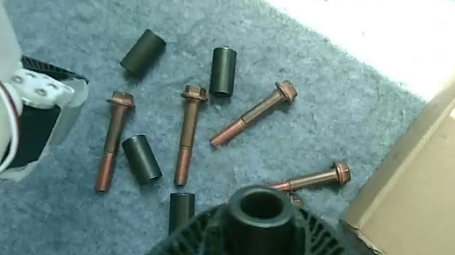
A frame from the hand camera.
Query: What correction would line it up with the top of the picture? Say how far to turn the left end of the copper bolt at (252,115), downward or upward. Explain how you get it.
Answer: Ends: left (212,145); right (293,85)
Result: Turn it up by 36 deg
